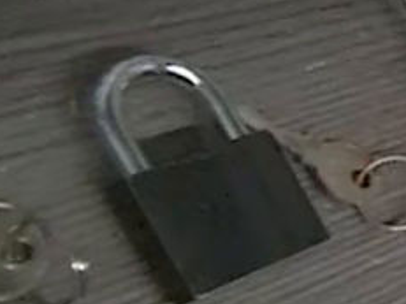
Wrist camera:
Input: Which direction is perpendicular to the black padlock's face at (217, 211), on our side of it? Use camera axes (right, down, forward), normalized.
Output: (0.47, -0.30, -0.83)
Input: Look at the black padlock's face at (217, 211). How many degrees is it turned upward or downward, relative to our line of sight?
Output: up by 19°
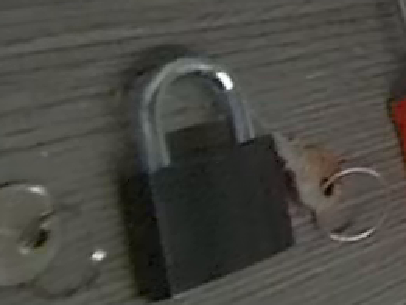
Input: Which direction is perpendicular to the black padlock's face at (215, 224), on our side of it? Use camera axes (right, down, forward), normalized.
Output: (0.63, -0.17, -0.76)
